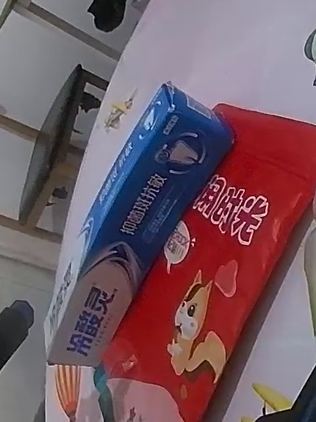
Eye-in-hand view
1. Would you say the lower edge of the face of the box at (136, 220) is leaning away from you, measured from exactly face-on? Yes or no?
yes
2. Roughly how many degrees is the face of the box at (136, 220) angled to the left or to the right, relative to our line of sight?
1° to the right
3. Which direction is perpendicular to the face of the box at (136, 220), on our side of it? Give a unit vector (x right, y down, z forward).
x=0.05, y=0.50, z=-0.87
